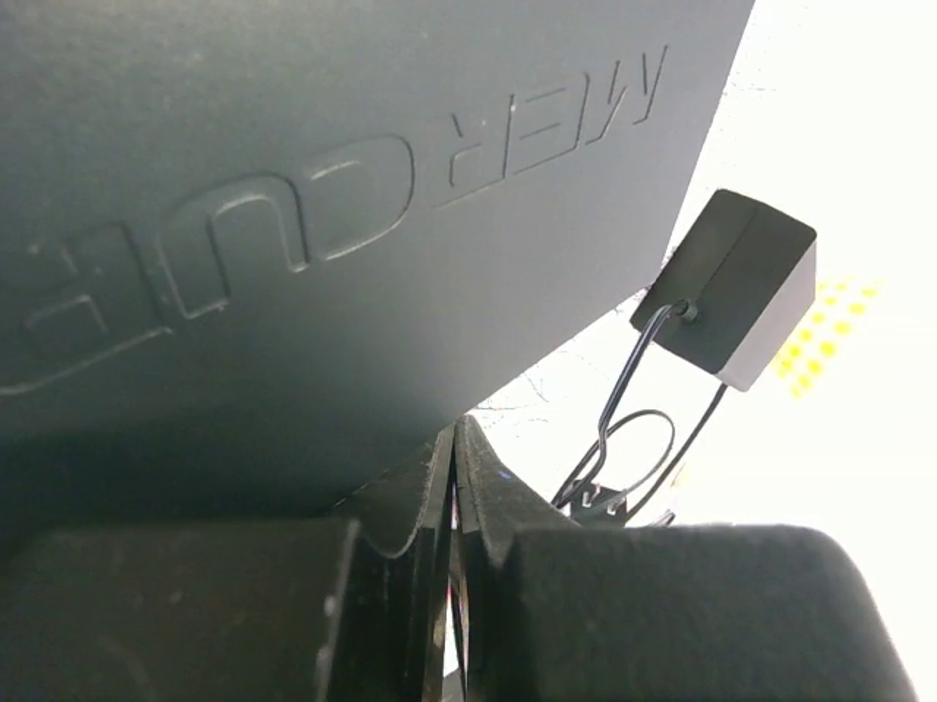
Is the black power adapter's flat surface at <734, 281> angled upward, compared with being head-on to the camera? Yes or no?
yes
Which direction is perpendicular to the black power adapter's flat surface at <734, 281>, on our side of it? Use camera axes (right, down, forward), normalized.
(-0.51, -0.12, -0.85)
